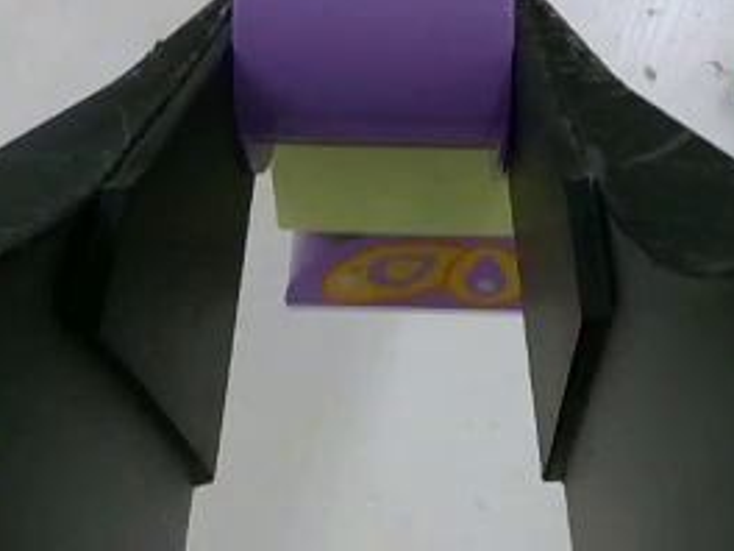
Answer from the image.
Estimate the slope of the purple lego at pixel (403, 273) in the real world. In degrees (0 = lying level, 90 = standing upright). 22°
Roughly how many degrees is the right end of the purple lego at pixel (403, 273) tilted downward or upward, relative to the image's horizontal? downward by 2°
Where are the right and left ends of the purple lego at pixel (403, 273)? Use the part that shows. (518, 277) and (288, 269)
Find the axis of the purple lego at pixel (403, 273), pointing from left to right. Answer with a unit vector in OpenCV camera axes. [1.00, 0.04, -0.02]
